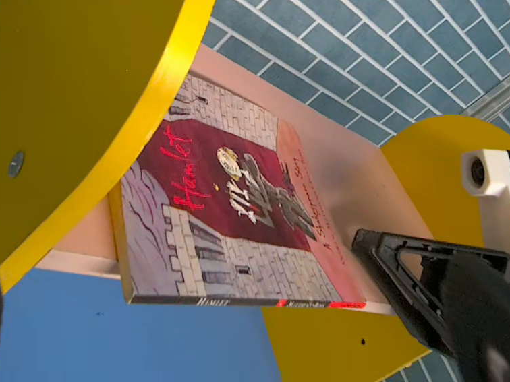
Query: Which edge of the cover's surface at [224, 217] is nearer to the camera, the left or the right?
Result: the left edge
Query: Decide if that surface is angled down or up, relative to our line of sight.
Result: up
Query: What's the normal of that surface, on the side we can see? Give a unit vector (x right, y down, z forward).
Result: [0.73, -0.47, -0.50]
